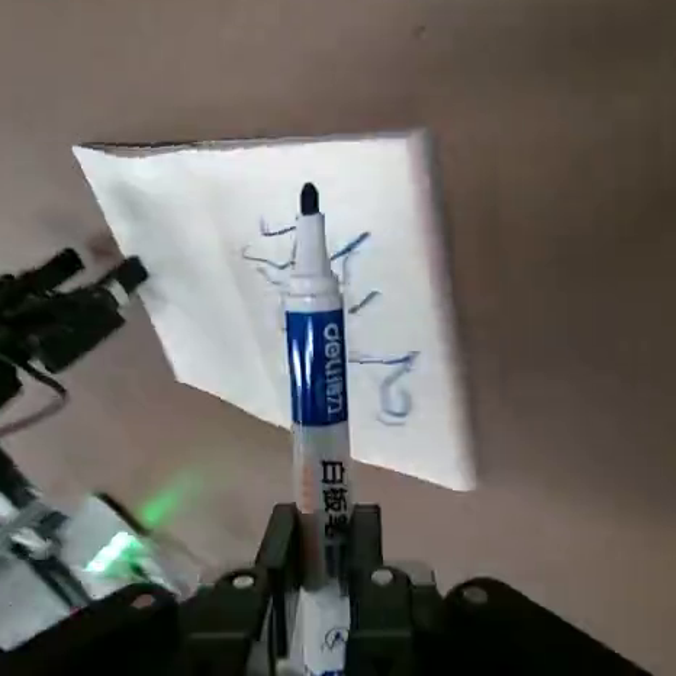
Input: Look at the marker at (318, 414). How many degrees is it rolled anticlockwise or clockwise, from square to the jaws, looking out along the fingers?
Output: 1 deg anticlockwise.
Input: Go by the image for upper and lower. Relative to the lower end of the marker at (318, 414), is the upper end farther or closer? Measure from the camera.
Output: Closer.
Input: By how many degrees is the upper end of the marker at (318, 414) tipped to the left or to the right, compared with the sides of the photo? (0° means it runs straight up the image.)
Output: 2 deg to the left.
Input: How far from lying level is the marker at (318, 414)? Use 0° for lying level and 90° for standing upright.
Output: 27 deg.
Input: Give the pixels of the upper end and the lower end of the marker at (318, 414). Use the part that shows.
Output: (309, 183) and (328, 673)
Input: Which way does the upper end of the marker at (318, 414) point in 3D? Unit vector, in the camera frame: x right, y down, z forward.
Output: x=-0.04, y=-1.00, z=-0.09
